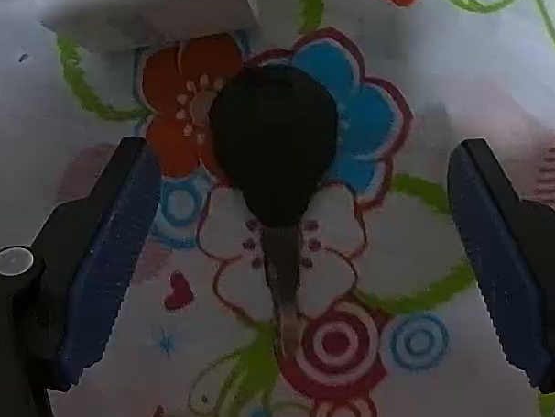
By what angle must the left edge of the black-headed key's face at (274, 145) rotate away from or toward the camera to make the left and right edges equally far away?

turn it toward the camera by 6 degrees

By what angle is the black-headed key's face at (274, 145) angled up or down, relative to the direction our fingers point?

up by 29 degrees

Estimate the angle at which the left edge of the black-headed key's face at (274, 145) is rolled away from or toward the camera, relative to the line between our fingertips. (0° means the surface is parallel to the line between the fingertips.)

away from the camera by 3 degrees

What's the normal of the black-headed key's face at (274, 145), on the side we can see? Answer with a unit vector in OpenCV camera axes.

x=-0.10, y=0.12, z=-0.99

